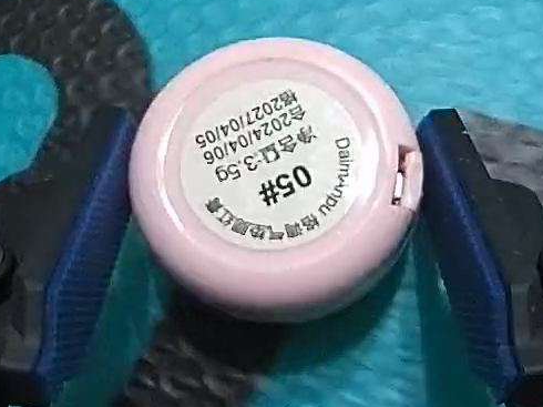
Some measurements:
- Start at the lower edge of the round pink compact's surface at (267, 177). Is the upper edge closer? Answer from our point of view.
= No.
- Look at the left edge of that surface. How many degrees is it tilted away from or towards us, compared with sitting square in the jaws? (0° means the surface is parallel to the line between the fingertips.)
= Away from us by 6 deg.
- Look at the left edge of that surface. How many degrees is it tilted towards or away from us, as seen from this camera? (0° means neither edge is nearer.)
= Away from us by 7 deg.
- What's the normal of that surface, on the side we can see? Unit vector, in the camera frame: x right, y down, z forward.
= x=-0.11, y=-0.27, z=-0.95
